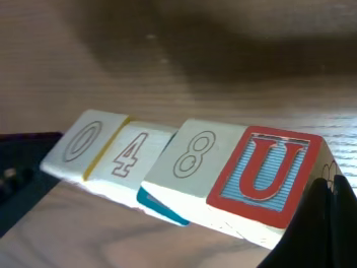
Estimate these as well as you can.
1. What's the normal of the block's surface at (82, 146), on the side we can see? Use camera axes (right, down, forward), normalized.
(-0.59, -0.45, -0.67)
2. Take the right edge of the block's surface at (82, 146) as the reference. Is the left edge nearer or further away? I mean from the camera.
further away
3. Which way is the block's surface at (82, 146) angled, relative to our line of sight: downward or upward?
up
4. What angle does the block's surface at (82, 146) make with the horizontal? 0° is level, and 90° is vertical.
43 degrees
